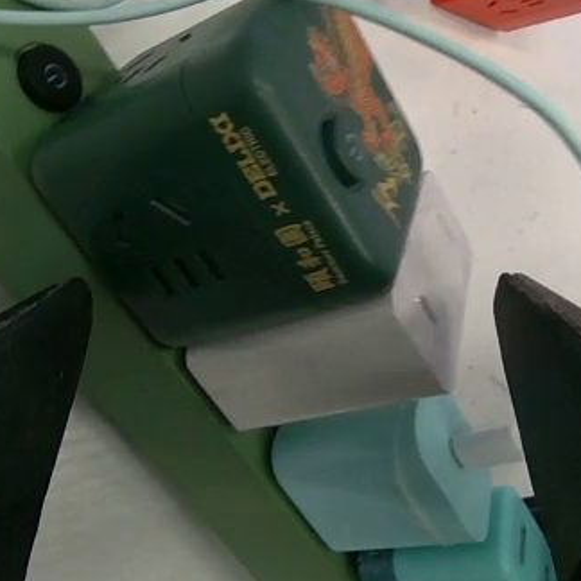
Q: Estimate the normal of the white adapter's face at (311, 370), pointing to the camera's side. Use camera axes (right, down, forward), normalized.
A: (-0.29, 0.66, -0.69)
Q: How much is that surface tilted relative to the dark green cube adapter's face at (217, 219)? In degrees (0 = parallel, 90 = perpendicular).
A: 3 degrees
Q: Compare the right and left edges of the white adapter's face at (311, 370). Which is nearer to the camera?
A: right
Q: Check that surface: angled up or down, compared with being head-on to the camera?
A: down
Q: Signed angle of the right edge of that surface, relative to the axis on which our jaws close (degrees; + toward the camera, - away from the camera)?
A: 15
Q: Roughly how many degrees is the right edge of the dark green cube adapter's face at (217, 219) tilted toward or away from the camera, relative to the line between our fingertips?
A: 15 degrees toward
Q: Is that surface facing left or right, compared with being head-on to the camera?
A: left
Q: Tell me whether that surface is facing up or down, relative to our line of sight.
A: down
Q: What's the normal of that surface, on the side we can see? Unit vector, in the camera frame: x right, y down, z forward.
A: (-0.30, 0.62, -0.72)
